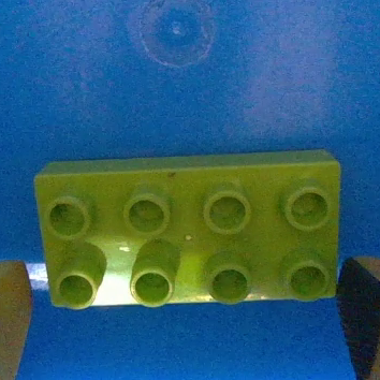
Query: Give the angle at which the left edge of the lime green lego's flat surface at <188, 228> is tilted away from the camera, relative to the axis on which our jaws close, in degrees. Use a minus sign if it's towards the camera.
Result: 1
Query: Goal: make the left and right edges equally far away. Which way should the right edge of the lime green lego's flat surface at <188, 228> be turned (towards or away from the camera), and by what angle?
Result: 0°
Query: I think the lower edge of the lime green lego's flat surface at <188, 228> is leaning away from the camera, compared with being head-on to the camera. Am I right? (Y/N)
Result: Y
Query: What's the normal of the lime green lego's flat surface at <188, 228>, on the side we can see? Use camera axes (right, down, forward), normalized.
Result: (0.00, 0.34, -0.94)
